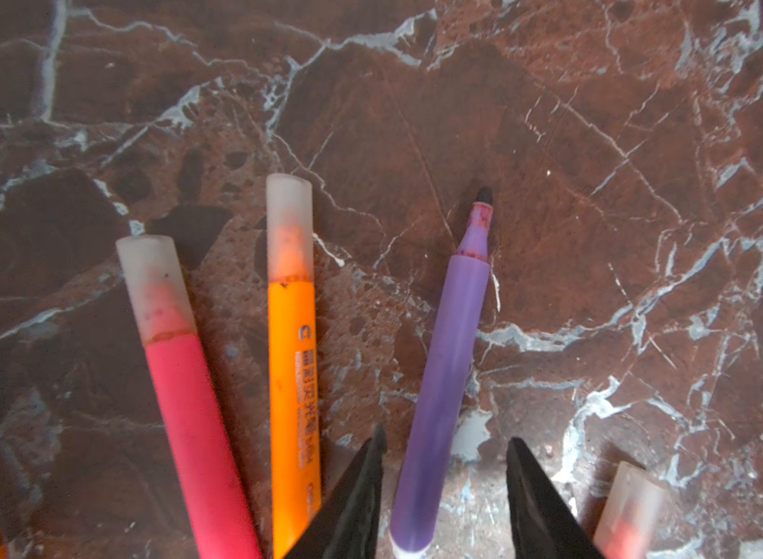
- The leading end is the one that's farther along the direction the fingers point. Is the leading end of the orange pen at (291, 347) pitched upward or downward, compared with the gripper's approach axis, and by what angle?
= 59 degrees up
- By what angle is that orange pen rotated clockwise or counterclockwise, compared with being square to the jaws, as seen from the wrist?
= 3 degrees CCW
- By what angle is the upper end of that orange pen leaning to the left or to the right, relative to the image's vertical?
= 1 degree left
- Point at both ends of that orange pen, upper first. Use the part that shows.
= (289, 175) and (294, 553)
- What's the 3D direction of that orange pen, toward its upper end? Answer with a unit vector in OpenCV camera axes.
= x=-0.04, y=-1.00, z=0.08
